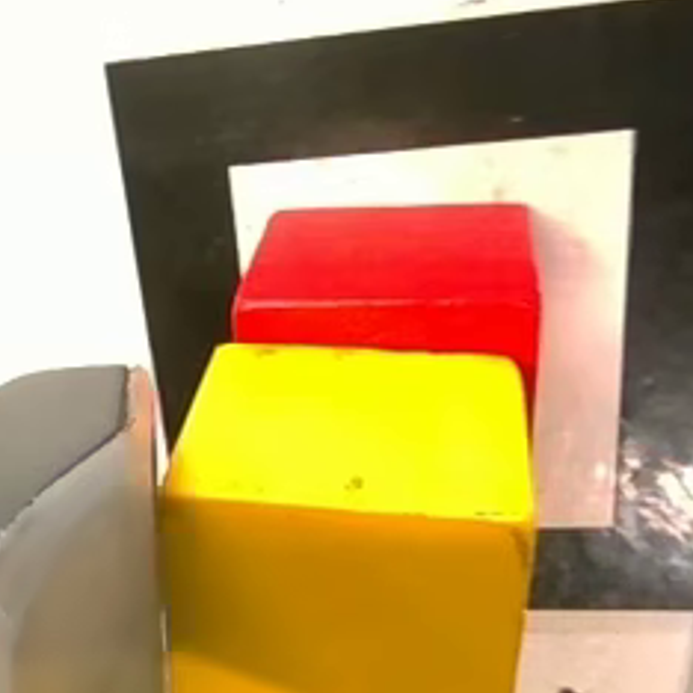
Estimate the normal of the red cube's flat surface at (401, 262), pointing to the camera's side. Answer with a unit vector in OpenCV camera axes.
(-0.03, -0.91, -0.41)
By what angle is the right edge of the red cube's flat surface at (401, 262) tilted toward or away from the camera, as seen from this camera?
Toward the camera by 2 degrees.
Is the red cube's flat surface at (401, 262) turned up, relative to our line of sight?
Yep.
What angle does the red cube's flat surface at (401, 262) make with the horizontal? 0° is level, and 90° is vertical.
89 degrees.
